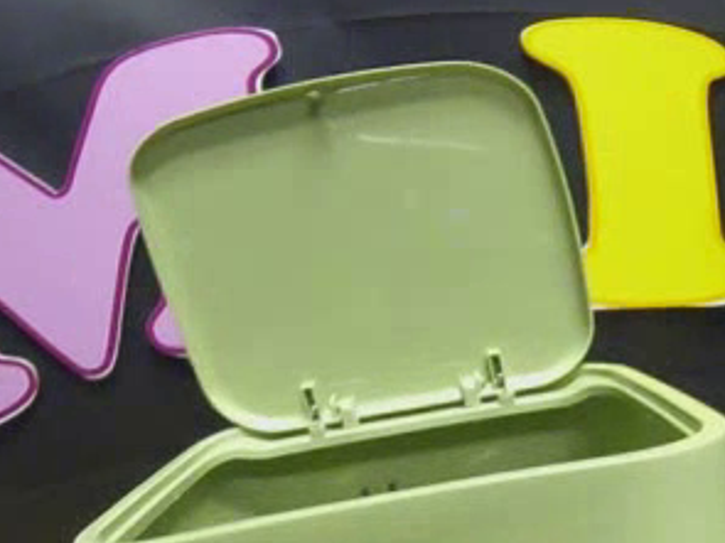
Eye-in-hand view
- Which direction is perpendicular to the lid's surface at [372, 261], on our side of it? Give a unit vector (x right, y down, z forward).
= x=-0.07, y=-0.01, z=-1.00
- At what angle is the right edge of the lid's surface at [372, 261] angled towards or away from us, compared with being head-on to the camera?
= 3° towards.
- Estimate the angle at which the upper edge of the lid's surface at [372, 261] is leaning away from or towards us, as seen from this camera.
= 2° away.
